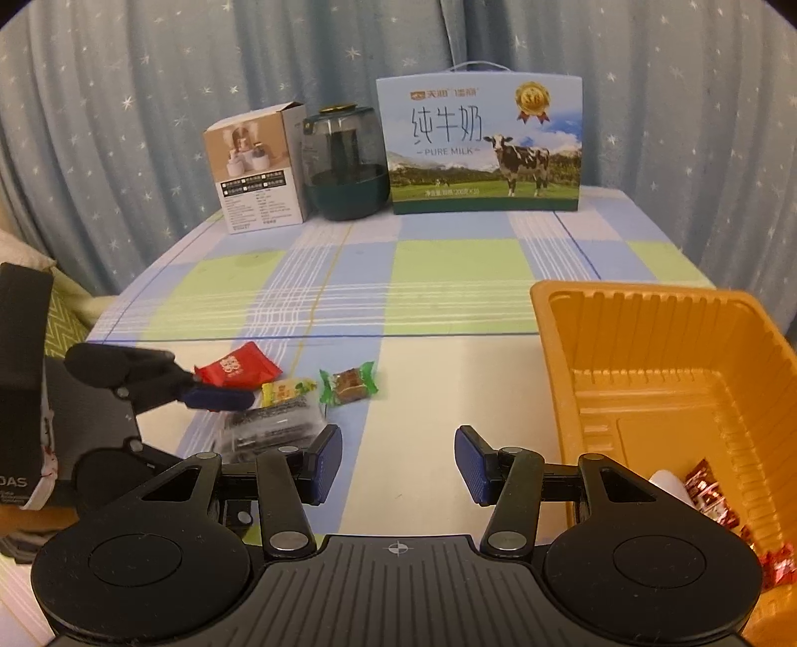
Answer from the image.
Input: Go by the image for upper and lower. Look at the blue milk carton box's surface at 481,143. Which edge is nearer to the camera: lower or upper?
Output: upper
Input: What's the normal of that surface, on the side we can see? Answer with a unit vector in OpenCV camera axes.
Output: x=-0.10, y=0.59, z=-0.80
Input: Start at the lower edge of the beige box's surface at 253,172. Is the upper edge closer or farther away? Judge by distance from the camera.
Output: closer
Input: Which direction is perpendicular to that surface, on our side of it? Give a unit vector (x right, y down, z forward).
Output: x=-0.05, y=0.59, z=-0.81
